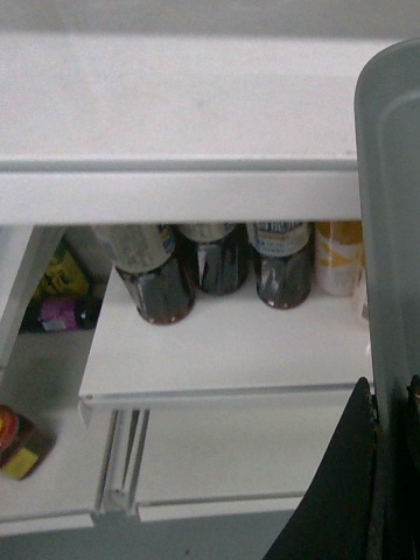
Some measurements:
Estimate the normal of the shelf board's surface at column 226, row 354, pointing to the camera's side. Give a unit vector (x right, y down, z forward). x=-0.18, y=-0.56, z=-0.81
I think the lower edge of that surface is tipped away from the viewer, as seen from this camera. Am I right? No
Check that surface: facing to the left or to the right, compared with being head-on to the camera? Left
